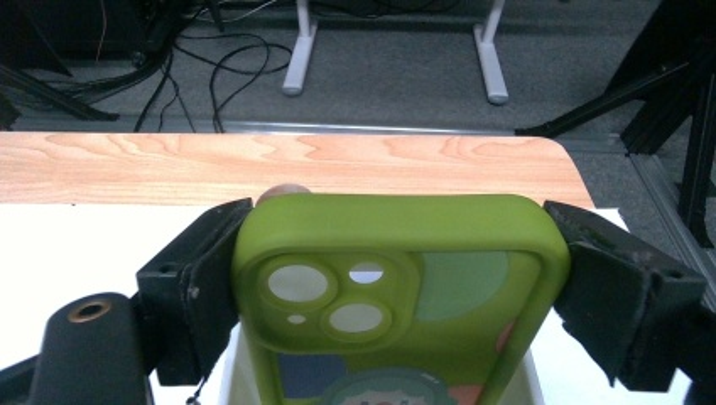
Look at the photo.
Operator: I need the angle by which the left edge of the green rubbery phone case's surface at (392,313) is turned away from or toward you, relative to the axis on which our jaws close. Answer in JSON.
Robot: {"direction": "toward", "degrees": 3}
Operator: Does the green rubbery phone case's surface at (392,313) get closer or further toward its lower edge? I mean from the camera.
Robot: Further
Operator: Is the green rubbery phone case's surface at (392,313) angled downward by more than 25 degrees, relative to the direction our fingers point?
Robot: Nope
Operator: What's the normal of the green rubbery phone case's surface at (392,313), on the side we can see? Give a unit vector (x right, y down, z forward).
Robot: x=0.05, y=0.53, z=-0.85
